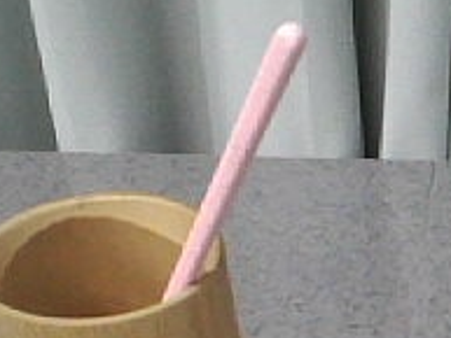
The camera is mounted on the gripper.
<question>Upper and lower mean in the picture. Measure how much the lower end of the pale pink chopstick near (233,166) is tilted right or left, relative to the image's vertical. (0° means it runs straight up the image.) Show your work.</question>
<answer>Ends: lower (172,302); upper (296,23)
Result: 24 degrees left.</answer>
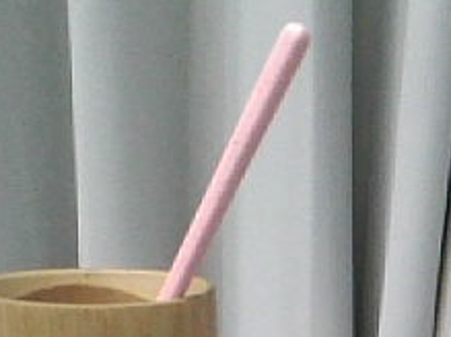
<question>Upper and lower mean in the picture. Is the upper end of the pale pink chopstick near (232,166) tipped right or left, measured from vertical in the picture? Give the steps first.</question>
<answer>Ends: upper (301,25); lower (166,302)
Result: Right.</answer>
